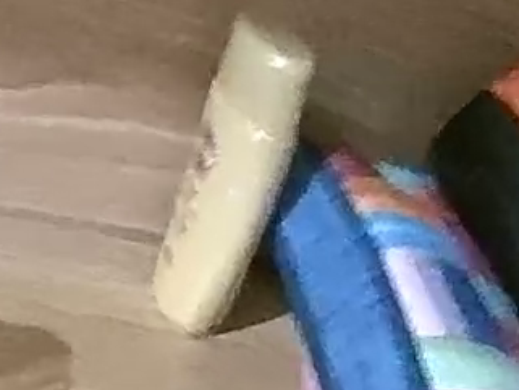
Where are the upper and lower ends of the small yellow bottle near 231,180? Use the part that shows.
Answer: 276,30 and 177,327
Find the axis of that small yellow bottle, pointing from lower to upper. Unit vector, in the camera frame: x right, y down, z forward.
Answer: (0.35, -0.83, -0.44)
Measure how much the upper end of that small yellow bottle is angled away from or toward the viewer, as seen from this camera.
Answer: 27 degrees toward
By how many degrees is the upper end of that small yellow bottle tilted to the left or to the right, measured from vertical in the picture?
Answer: 19 degrees right
